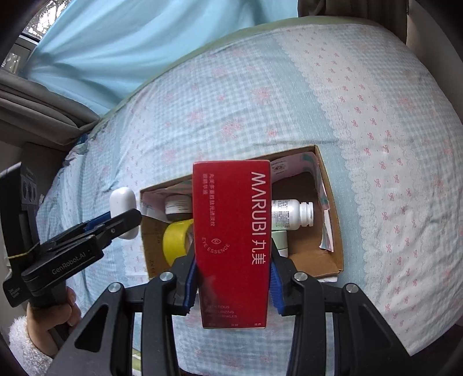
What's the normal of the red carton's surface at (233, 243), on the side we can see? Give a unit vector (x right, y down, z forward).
(-0.01, -0.04, -1.00)
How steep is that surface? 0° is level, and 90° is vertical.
23°.
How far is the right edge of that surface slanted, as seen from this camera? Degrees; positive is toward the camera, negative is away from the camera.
0
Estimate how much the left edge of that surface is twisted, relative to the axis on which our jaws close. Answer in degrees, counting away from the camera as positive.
0
